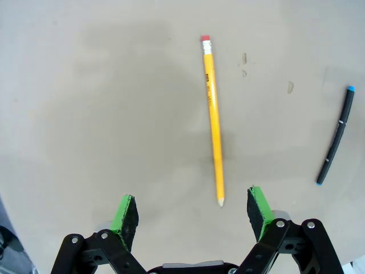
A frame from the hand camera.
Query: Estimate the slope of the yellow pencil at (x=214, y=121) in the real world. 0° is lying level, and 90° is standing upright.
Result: 0 degrees
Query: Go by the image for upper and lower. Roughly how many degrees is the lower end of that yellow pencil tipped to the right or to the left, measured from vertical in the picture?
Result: 5 degrees right
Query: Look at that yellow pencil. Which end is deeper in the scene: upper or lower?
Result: Lower
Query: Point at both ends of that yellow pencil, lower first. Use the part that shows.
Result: (x=220, y=206) and (x=205, y=35)
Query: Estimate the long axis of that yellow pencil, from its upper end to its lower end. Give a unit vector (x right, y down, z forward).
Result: [0.13, 0.94, 0.33]
